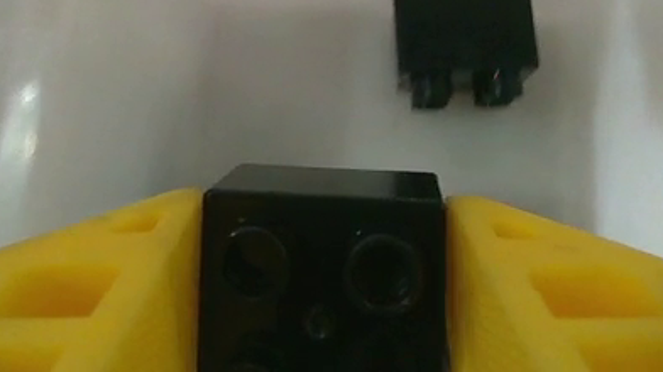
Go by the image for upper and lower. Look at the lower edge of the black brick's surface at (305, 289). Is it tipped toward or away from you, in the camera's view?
Away from me

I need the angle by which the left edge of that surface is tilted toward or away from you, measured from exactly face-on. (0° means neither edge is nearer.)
Away from me by 6 degrees

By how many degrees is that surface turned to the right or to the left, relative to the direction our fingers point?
To the left by 5 degrees

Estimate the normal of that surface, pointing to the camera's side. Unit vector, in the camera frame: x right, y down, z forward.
(-0.06, 0.15, -0.99)

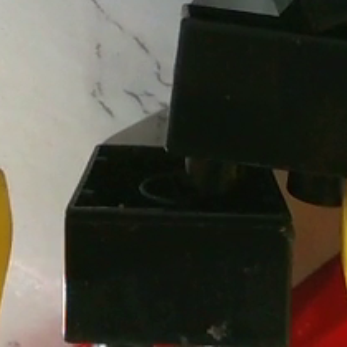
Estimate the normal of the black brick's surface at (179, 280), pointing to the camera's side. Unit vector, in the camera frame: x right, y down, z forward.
(-0.03, 0.28, -0.96)

